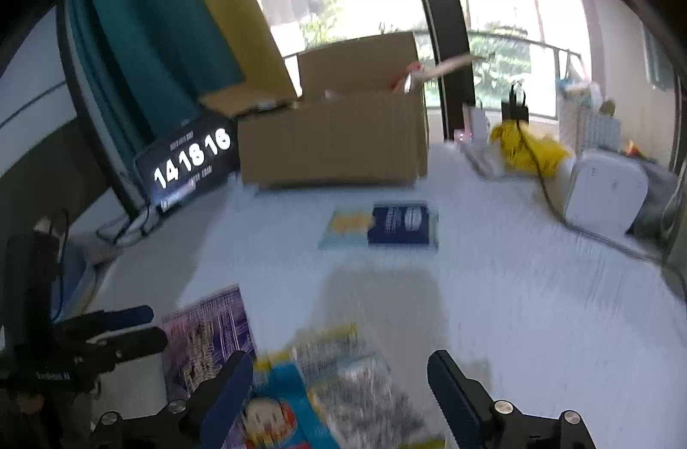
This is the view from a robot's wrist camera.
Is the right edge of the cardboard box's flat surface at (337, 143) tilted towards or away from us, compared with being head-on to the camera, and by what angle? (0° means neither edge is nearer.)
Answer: 21 deg towards
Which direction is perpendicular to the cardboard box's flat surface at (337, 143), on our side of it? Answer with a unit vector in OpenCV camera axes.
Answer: [-0.34, 0.27, -0.90]
